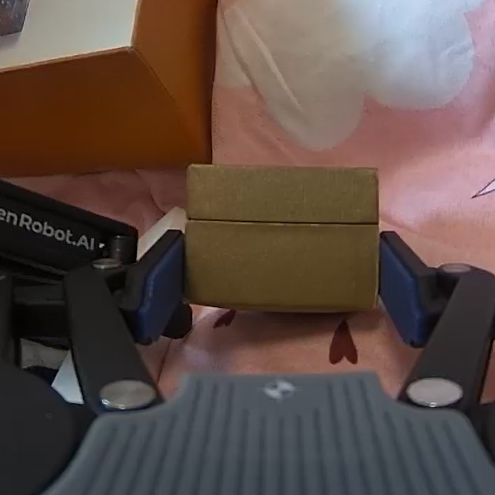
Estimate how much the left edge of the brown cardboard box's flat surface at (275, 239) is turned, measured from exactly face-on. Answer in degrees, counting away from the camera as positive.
2

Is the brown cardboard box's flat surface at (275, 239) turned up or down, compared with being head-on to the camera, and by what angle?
6° up

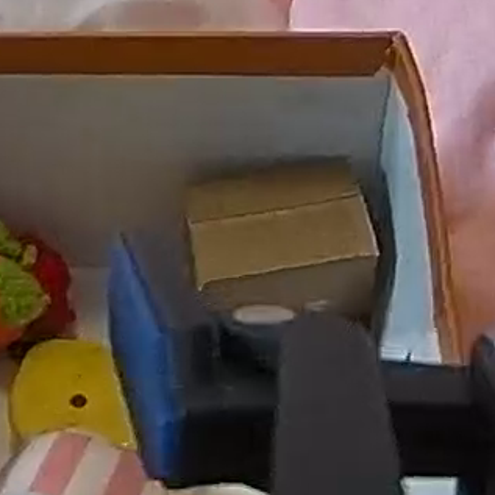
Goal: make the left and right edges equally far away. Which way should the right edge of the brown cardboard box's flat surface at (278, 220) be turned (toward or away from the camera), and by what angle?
turn it 2° away from the camera

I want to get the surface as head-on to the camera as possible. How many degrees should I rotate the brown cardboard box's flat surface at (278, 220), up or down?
turn it 40° down

